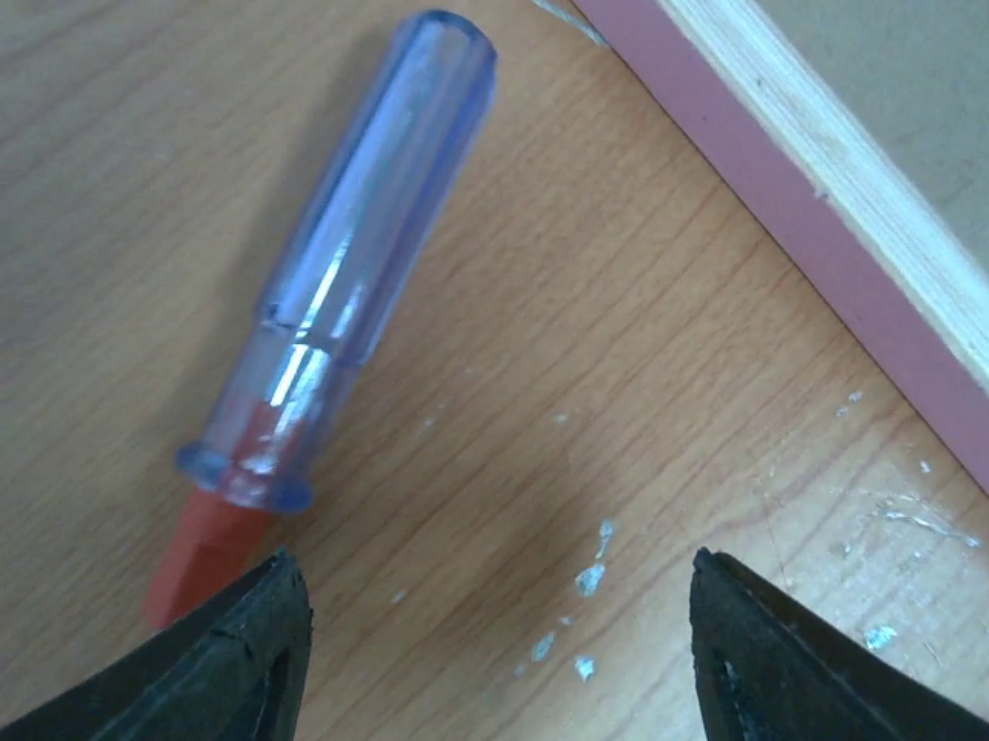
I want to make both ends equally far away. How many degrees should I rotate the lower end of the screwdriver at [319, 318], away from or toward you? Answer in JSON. {"turn": "away", "degrees": 6}
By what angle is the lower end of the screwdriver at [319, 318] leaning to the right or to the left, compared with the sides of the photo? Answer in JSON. {"direction": "left", "degrees": 26}
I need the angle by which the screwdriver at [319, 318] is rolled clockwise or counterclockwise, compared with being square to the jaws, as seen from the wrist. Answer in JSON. {"direction": "CW", "degrees": 28}
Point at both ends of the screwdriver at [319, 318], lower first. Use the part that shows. [171, 630] and [465, 18]
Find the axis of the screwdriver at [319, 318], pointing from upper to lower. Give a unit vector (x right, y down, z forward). (-0.40, 0.91, -0.12)
